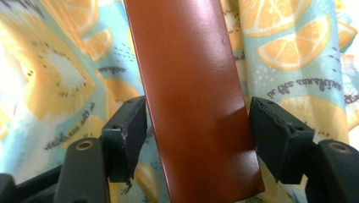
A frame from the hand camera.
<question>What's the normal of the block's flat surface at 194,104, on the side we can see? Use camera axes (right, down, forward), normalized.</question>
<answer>(0.05, -0.01, -1.00)</answer>
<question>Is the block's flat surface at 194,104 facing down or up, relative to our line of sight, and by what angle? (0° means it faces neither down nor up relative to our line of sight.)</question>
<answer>0°</answer>
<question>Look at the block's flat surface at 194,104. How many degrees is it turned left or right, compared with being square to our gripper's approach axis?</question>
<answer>3° right</answer>
